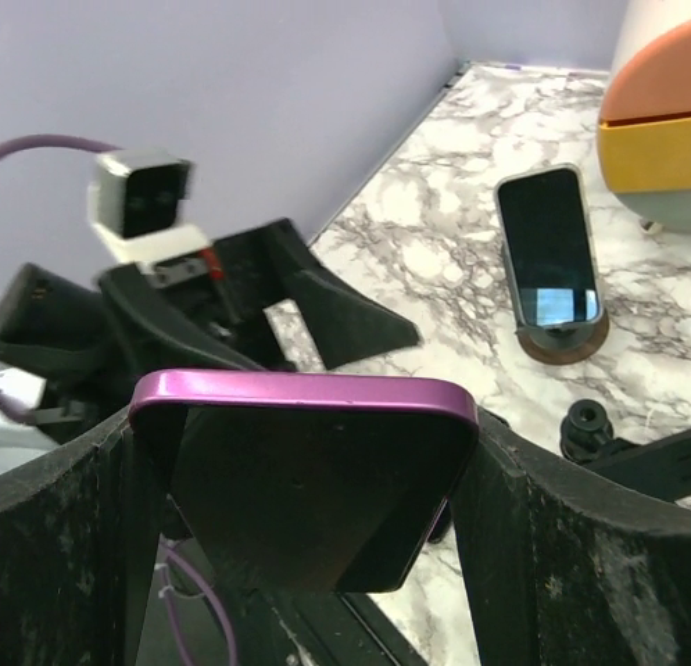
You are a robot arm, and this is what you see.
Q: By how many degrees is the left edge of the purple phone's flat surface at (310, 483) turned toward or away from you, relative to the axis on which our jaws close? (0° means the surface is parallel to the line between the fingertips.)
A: Away by 2 degrees.
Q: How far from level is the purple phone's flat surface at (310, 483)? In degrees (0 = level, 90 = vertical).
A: 83 degrees.
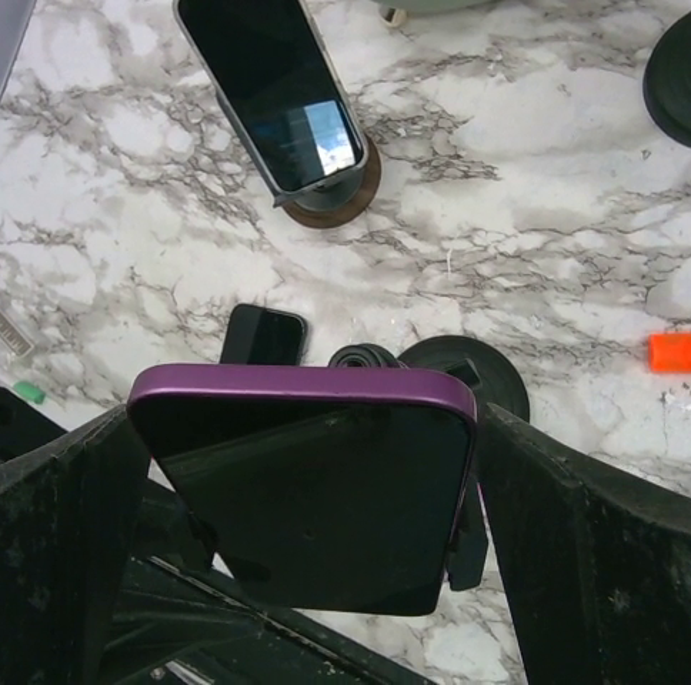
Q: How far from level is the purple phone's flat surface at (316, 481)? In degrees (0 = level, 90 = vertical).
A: 51 degrees.
